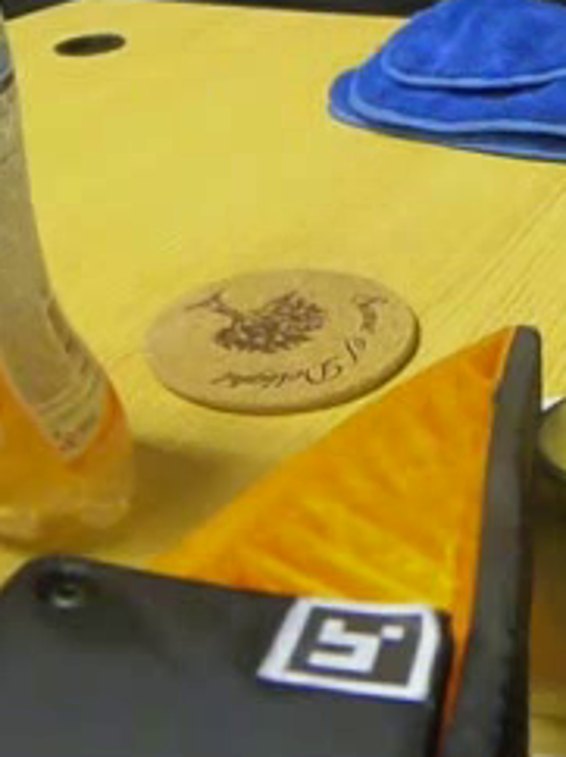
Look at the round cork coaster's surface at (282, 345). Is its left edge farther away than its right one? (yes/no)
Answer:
Yes
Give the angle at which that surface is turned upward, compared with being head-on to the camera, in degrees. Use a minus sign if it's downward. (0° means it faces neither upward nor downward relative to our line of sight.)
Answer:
54
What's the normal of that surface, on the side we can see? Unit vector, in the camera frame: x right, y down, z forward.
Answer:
x=-0.22, y=-0.77, z=-0.60
